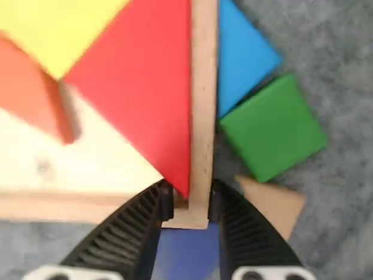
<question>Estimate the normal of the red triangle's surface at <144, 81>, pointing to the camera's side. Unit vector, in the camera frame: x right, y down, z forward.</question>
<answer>(-0.05, 0.26, -0.96)</answer>
